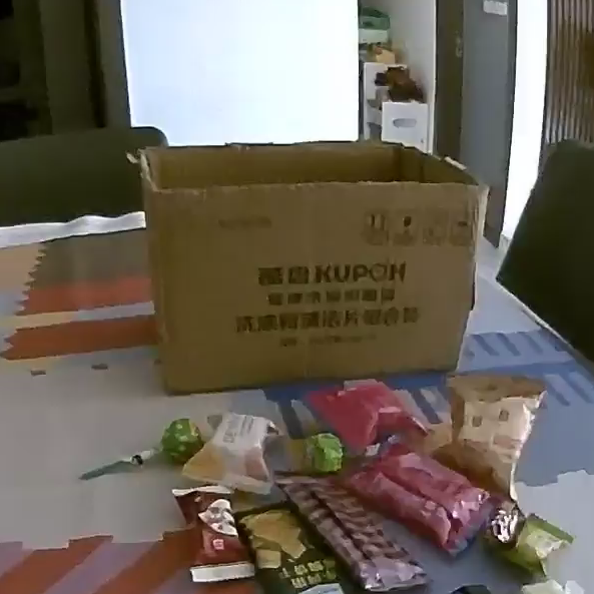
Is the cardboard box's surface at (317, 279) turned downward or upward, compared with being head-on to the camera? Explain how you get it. Normal (right, down, forward): x=0.23, y=0.44, z=-0.87
Result: downward
